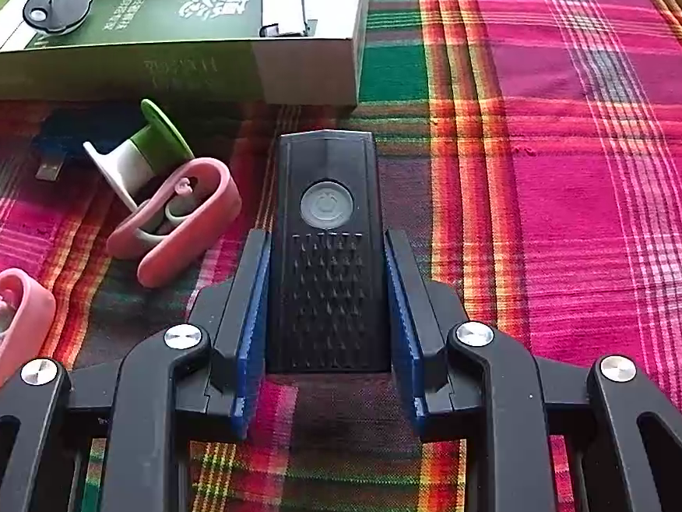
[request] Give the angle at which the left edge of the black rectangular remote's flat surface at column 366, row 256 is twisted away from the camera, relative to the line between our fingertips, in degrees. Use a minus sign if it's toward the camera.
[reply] 5
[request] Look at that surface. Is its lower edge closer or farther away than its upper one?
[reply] Closer.
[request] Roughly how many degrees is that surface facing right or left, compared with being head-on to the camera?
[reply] 0°.
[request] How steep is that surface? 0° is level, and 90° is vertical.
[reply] 6°.
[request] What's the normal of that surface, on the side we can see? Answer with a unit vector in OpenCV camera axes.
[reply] (-0.04, -0.35, -0.94)
